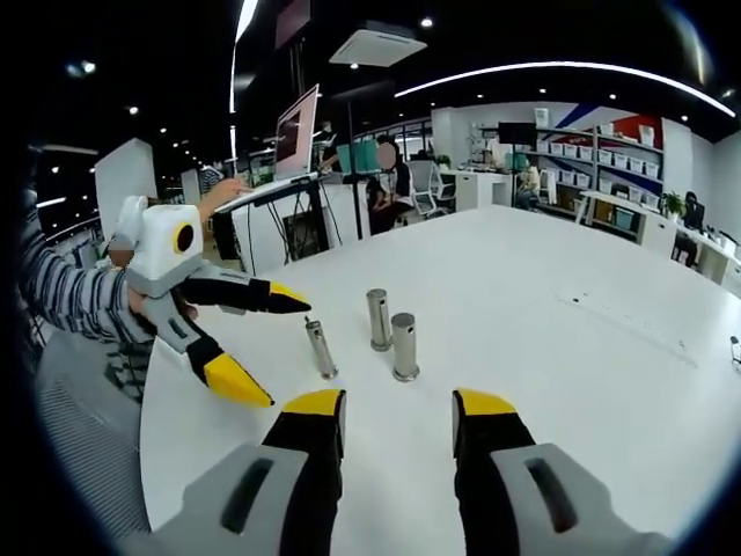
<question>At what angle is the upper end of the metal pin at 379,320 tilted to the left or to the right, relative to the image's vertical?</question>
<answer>to the left by 5 degrees</answer>
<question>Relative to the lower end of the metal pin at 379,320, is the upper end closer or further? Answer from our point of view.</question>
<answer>closer</answer>
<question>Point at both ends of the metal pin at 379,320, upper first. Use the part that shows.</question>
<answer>376,288 and 382,351</answer>
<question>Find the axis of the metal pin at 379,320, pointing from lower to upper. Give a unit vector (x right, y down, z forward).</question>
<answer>x=-0.08, y=-0.91, z=-0.41</answer>
